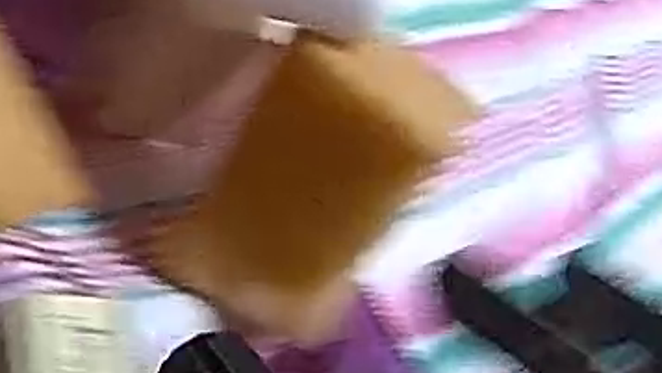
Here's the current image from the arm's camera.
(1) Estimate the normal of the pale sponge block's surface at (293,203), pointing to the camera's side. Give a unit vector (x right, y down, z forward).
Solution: (-0.12, 0.30, -0.95)
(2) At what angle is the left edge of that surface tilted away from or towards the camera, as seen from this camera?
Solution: 9 degrees away
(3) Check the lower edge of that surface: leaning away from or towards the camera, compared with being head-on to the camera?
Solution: away
